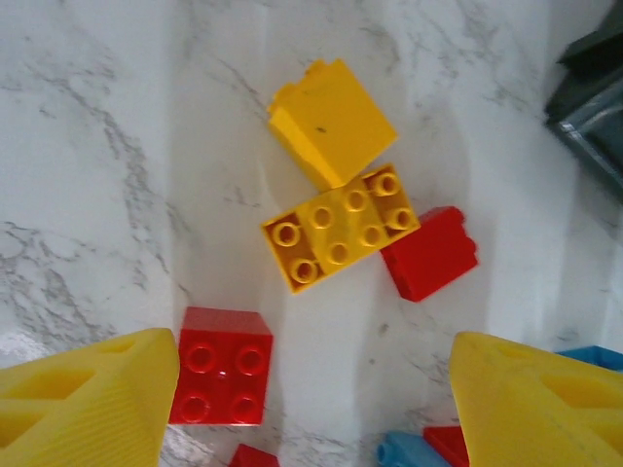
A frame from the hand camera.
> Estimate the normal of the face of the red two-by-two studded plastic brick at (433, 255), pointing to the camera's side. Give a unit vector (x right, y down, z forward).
[0.25, 0.02, -0.97]
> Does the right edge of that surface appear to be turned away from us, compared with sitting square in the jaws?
Yes.
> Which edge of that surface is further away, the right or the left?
The right edge.
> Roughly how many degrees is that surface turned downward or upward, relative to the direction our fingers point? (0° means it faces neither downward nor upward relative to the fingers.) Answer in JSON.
{"direction": "up", "degrees": 29}
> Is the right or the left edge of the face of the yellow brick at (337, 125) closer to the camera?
The left edge.
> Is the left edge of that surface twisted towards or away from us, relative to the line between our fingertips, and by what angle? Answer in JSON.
{"direction": "towards", "degrees": 15}
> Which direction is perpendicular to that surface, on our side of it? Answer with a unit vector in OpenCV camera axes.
[0.25, 0.01, -0.97]
